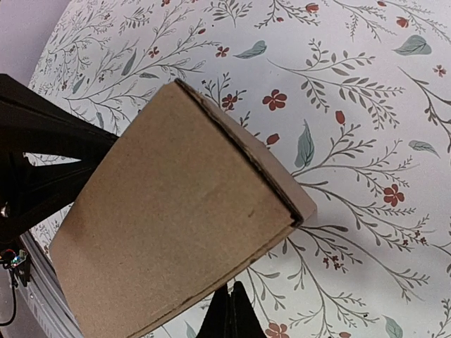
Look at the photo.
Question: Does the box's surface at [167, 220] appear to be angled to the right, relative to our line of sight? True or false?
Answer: False.

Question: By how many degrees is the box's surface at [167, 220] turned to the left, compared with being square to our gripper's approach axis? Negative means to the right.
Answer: 25

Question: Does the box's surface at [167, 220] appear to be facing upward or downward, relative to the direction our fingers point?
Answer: Up.

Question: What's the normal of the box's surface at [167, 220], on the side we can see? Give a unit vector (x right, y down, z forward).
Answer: x=-0.38, y=-0.12, z=-0.92

